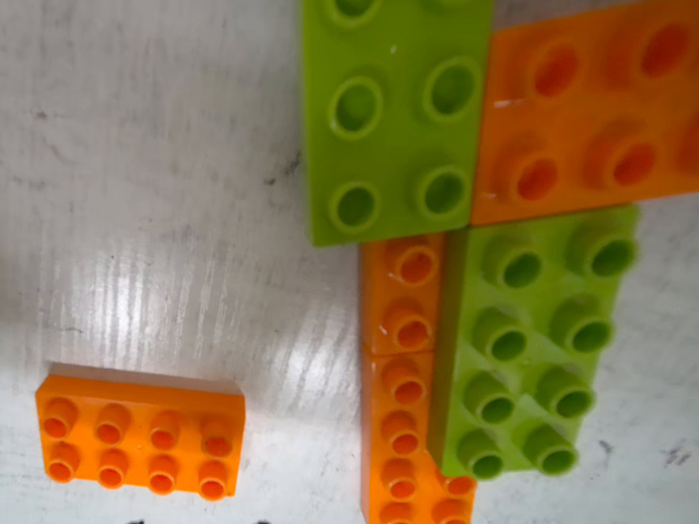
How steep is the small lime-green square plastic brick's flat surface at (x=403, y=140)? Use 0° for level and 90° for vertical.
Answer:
2 degrees.
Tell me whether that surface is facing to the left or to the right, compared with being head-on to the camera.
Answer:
To the right.
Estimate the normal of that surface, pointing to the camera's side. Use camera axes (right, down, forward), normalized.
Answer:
(0.35, 0.25, -0.90)
